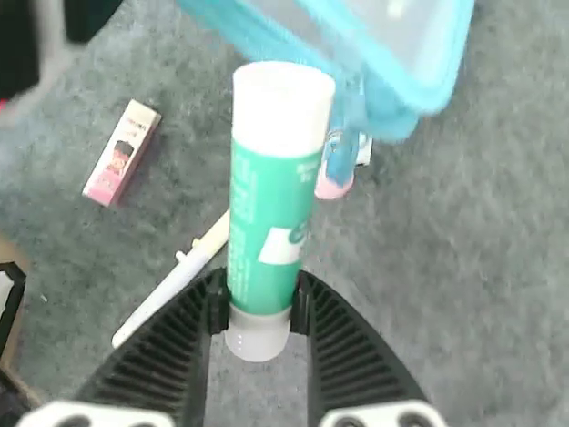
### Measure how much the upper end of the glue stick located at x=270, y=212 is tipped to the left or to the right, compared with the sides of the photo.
6° right.

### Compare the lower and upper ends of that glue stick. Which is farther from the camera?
Lower.

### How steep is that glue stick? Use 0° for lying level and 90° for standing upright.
32°.

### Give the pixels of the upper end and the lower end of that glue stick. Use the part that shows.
x=287, y=62 and x=253, y=361

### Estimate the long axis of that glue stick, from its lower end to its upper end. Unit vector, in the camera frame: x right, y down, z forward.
[0.11, -0.80, -0.59]

